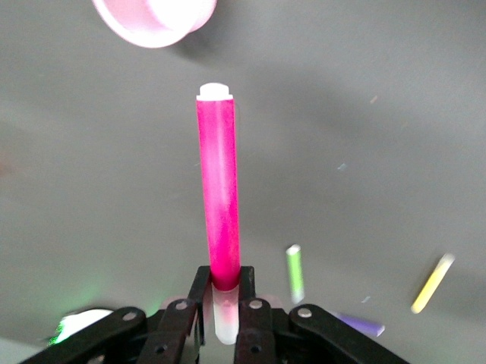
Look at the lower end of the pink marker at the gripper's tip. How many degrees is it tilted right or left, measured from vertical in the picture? Right by 3°.
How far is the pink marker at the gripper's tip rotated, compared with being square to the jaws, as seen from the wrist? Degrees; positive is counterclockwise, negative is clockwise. 0
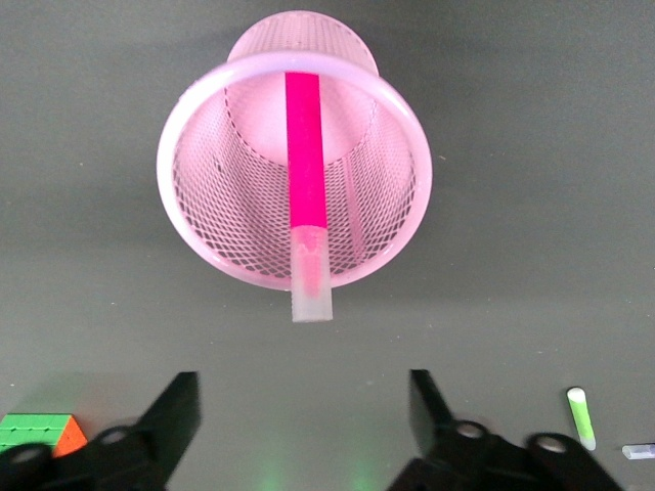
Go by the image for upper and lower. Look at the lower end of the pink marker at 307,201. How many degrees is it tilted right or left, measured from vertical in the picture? Right by 2°.
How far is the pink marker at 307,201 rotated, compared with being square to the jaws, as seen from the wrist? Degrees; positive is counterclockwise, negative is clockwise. 1
